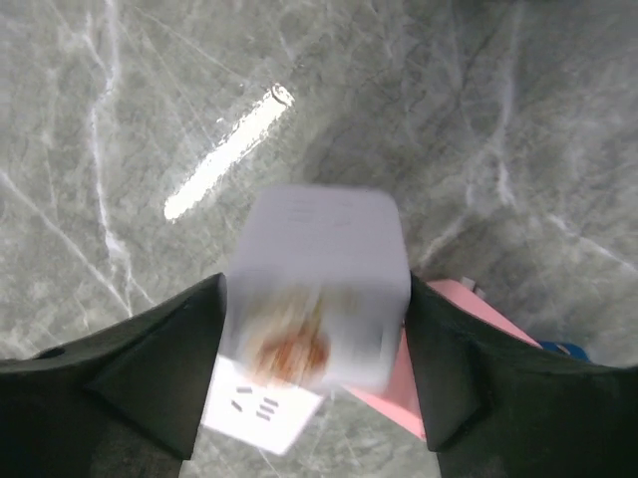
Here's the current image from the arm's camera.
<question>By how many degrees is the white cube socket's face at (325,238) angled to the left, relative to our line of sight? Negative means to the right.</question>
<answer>-5</answer>
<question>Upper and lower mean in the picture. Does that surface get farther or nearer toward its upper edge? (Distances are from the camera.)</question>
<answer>Farther</answer>
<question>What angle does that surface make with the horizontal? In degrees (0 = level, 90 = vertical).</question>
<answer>82°</answer>
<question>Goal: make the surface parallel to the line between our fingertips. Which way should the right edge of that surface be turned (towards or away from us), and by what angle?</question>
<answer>Turn it 4° towards us</answer>
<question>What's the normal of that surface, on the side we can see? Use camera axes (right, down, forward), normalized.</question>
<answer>x=0.05, y=-0.79, z=-0.61</answer>
